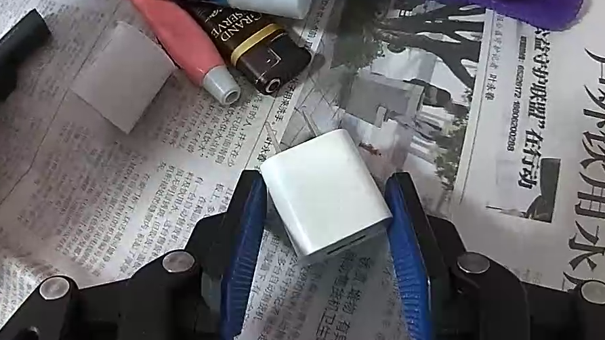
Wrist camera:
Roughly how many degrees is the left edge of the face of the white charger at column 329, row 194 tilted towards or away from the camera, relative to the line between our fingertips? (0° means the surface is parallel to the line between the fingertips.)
5° away from the camera
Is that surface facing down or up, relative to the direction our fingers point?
up
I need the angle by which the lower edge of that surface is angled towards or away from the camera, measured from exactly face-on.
14° towards the camera
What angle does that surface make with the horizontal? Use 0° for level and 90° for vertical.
0°
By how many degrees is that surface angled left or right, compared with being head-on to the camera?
4° left
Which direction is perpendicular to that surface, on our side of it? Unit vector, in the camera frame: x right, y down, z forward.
(-0.13, -0.29, -0.95)
